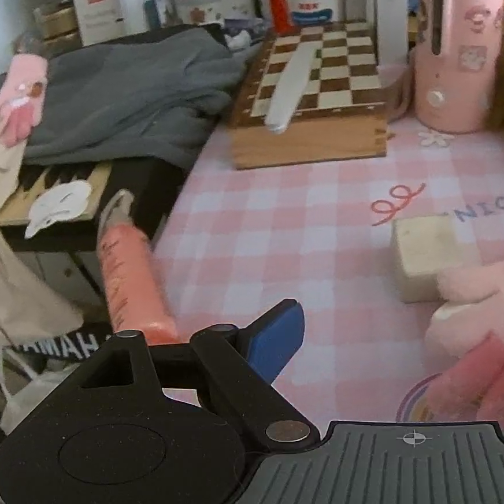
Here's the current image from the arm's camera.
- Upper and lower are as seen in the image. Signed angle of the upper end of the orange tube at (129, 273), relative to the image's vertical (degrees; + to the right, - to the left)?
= -17
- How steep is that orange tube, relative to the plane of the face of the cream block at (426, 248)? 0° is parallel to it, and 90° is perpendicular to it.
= 4°
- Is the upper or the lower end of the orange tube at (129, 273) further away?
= upper
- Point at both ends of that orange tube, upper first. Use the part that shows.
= (108, 193) and (156, 351)
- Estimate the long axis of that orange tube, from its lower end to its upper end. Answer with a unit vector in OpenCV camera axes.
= [-0.41, -0.56, 0.72]
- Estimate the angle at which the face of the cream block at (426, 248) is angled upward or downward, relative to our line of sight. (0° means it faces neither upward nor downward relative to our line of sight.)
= 42° up
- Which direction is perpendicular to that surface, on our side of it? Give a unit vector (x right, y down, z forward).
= [-0.22, -0.66, -0.72]
